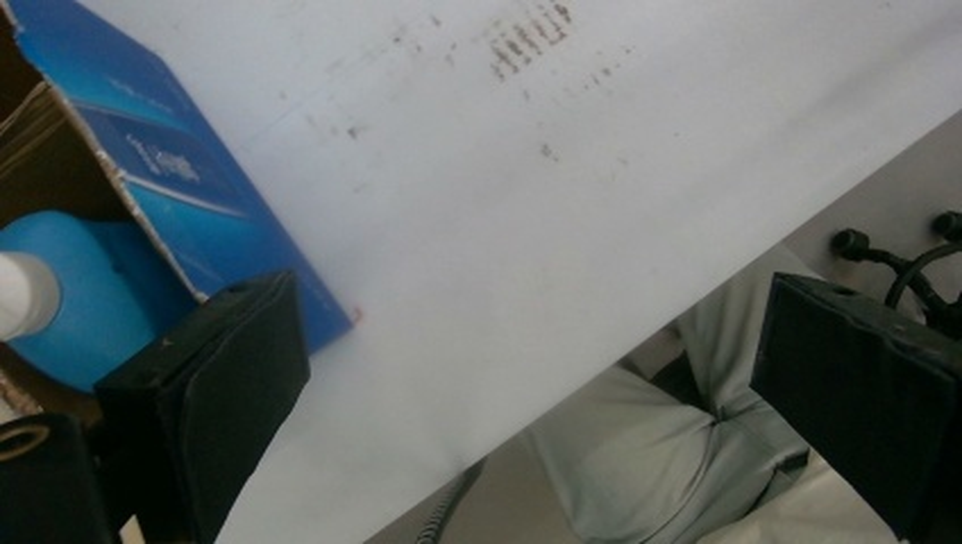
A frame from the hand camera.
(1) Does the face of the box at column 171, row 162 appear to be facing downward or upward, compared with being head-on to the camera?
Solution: Up
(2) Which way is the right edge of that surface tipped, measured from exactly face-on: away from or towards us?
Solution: Away
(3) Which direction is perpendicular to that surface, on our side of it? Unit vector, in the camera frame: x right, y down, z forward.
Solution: (0.83, -0.56, 0.02)
